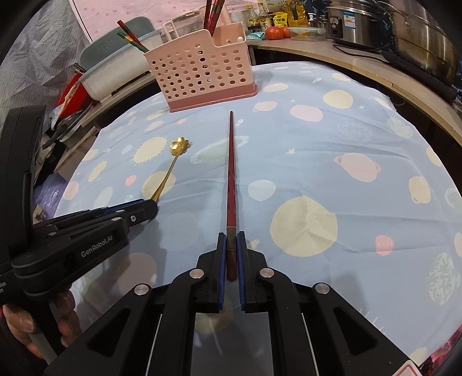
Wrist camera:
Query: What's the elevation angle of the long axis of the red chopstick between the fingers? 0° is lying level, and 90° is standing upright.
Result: 5 degrees.
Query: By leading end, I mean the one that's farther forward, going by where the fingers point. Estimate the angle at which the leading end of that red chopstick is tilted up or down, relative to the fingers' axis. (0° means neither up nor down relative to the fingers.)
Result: Up by 33 degrees.
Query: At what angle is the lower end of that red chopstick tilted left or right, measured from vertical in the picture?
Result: 0 degrees.
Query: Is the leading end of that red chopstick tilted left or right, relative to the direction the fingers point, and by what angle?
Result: 0 degrees.
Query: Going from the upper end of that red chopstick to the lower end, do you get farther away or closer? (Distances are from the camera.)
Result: Closer.
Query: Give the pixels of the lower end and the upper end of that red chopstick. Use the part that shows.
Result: [231, 281] and [231, 111]
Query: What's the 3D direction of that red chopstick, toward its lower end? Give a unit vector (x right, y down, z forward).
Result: x=0.00, y=0.72, z=-0.69
